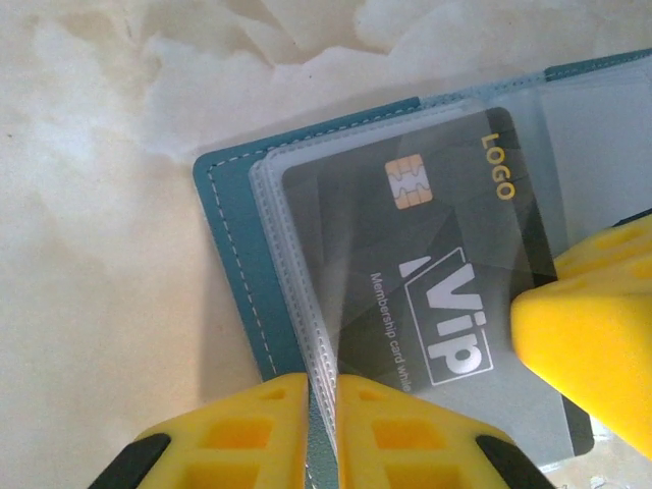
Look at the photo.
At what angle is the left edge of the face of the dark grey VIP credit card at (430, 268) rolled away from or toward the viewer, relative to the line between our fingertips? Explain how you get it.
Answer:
Normal (right, down, forward): [0.05, 0.04, -1.00]
Line between the fingertips: [1.00, 0.01, 0.01]
Result: toward the viewer by 2 deg
